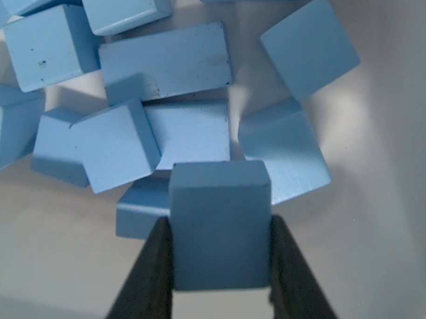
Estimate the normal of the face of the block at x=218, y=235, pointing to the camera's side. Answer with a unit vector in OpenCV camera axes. [0.01, 0.34, -0.94]
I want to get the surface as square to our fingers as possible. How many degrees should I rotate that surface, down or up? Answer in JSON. {"turn": "down", "degrees": 24}
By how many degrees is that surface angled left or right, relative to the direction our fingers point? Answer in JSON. {"direction": "right", "degrees": 1}
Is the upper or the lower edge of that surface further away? lower
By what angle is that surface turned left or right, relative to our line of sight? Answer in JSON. {"direction": "right", "degrees": 2}
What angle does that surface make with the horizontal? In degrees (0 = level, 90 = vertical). 6 deg
